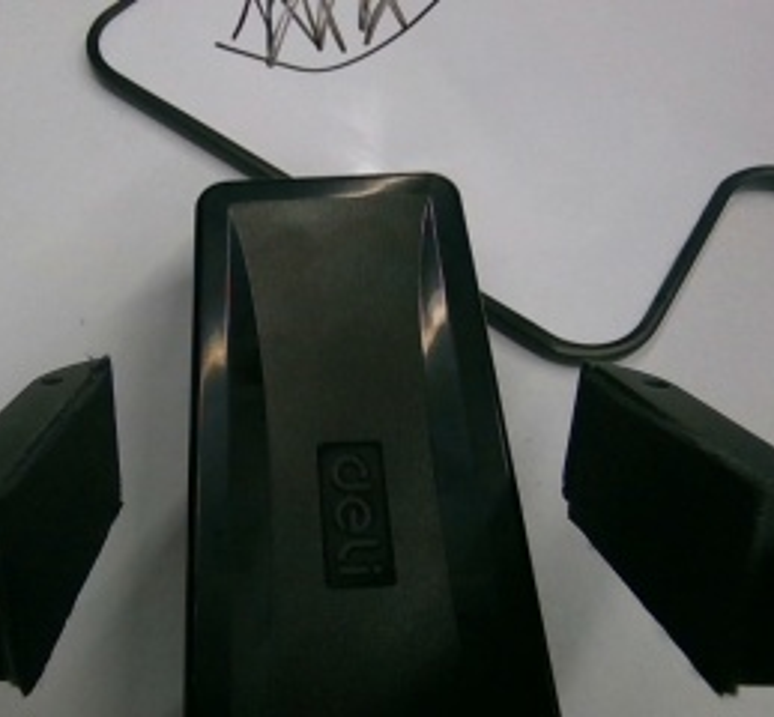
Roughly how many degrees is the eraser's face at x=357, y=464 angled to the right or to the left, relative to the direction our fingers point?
1° to the right

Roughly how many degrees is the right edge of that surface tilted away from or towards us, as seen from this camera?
6° away from us

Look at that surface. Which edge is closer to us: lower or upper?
the lower edge

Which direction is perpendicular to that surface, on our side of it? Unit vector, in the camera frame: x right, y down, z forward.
(0.14, -0.44, -0.88)

